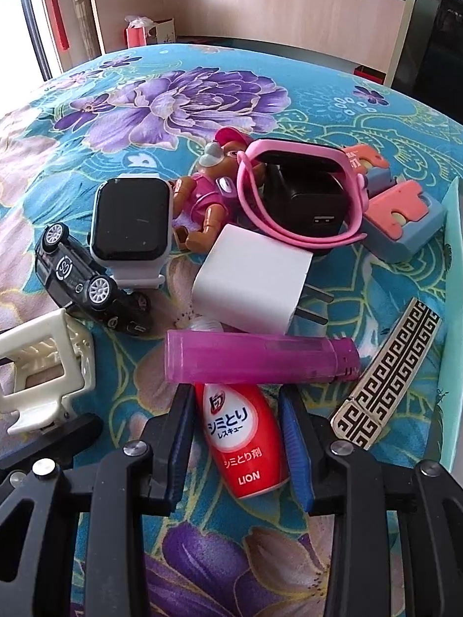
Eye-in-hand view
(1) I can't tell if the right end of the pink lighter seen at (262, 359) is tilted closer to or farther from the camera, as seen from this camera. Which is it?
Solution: farther from the camera
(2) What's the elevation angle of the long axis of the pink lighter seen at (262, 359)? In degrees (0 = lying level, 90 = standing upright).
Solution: 17°
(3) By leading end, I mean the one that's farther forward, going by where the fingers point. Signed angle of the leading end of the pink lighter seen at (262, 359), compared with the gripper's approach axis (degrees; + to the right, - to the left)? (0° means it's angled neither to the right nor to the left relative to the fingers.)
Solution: 75
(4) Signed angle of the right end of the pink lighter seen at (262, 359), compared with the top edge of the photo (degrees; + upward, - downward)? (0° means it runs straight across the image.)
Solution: -2
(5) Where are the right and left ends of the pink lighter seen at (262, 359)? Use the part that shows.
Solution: (361, 360) and (164, 355)
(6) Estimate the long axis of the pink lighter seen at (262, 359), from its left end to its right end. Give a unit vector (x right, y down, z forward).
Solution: (0.96, 0.08, 0.28)
